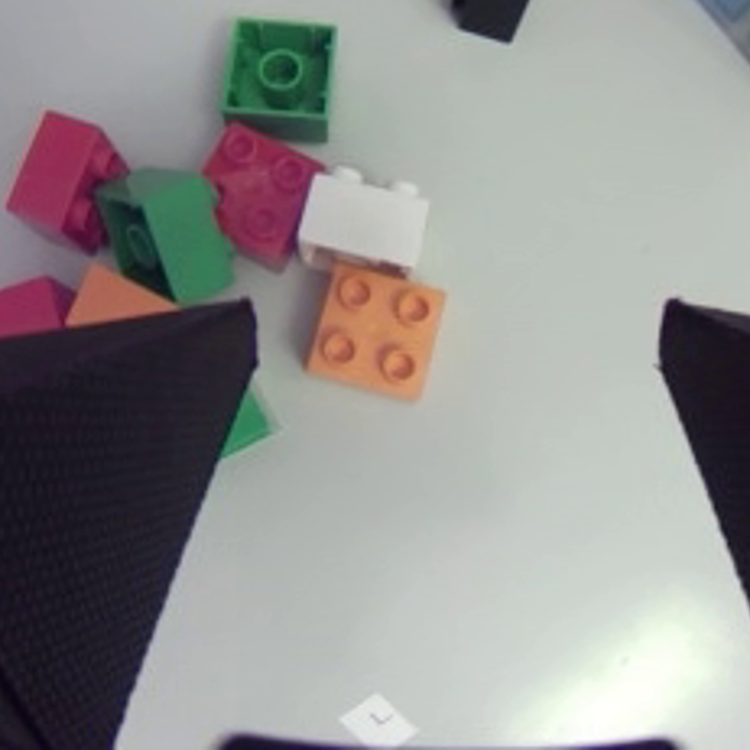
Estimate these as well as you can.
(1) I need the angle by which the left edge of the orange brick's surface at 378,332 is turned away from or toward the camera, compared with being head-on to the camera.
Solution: toward the camera by 3 degrees
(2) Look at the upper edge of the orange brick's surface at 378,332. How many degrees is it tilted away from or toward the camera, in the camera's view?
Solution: away from the camera by 8 degrees
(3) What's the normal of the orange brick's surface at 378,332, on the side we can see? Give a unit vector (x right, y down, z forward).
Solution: (0.04, -0.09, -1.00)
